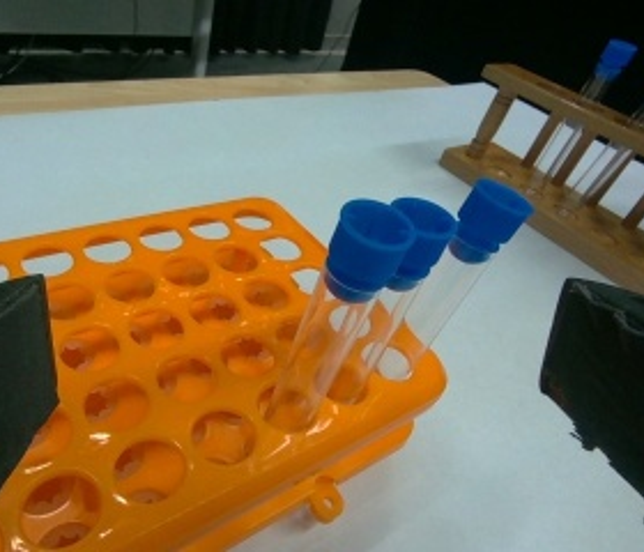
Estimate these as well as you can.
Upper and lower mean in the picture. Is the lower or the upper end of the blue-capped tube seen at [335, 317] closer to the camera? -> Upper
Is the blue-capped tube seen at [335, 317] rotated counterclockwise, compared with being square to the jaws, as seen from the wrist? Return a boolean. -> False
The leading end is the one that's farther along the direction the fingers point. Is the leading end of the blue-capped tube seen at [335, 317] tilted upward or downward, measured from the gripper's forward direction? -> Down
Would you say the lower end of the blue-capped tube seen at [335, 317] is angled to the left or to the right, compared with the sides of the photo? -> Left
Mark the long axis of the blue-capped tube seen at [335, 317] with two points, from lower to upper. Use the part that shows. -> [281, 429] and [389, 205]
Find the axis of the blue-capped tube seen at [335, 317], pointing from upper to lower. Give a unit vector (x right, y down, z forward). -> x=-0.30, y=0.73, z=0.61
